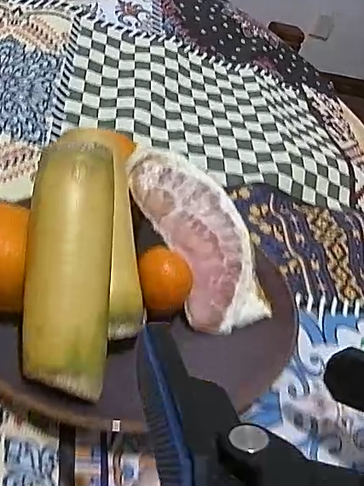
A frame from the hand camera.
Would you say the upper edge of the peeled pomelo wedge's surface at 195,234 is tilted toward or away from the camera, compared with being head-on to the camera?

away

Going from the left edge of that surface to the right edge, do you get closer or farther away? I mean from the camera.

farther away

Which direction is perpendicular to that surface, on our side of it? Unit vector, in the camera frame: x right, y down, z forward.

x=0.16, y=-0.29, z=-0.94

